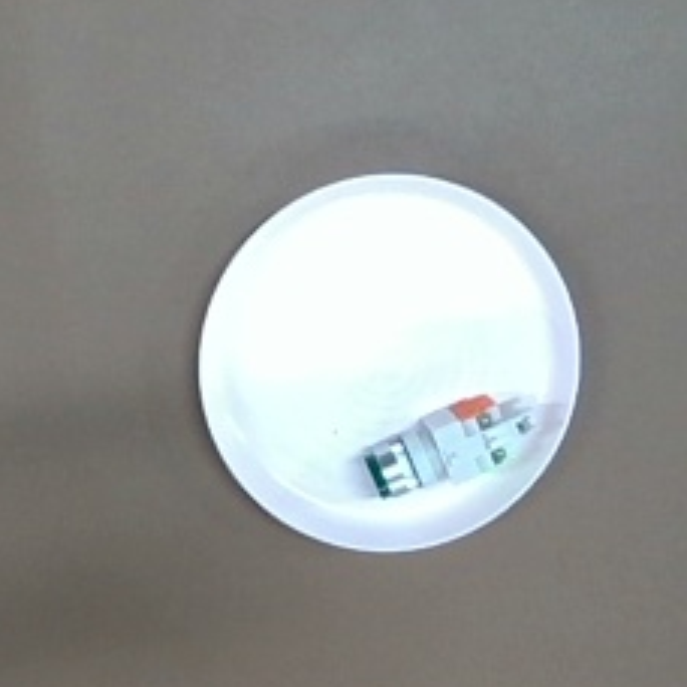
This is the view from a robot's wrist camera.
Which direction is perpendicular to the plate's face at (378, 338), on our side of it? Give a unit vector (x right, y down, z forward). [0.09, 0.10, -0.99]
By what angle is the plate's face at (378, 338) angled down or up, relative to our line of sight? down by 6°
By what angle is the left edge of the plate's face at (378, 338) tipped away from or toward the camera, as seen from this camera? toward by 7°
